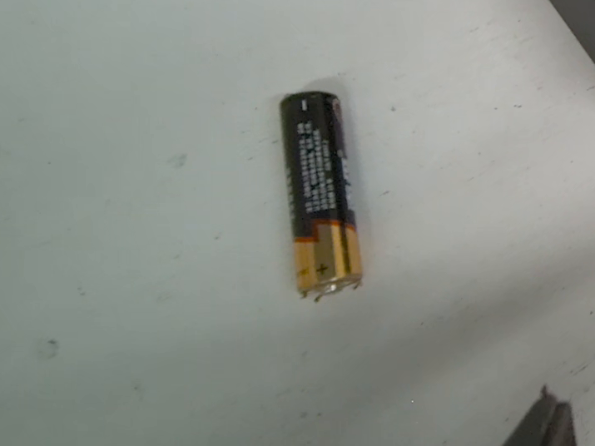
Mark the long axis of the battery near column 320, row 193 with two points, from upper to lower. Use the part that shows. column 309, row 91 and column 332, row 296
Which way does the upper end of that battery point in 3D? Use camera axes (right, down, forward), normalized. x=-0.14, y=-0.97, z=0.21
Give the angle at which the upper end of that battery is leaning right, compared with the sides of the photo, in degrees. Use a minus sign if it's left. -6
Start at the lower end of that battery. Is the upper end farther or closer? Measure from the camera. Farther.
